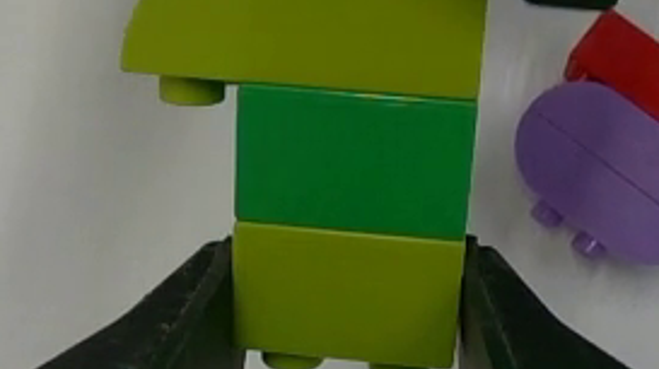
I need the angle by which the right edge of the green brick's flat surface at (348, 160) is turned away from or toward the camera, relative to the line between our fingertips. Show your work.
Normal (right, down, forward): [-0.12, 0.28, -0.95]
Line between the fingertips: [1.00, -0.01, -0.06]
Result: 4 deg toward the camera
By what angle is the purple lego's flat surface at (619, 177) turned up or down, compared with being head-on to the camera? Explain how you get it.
Normal (right, down, forward): [-0.18, -0.07, -0.98]
Result: 4 deg up
